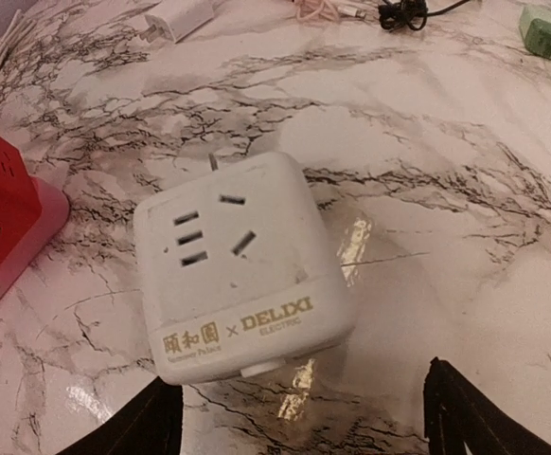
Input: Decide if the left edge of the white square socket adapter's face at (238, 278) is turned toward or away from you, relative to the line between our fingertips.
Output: away
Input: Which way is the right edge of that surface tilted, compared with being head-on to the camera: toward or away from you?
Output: toward
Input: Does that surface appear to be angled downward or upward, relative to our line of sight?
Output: up
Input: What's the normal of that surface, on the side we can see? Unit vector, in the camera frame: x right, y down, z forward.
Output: [-0.21, -0.38, -0.90]
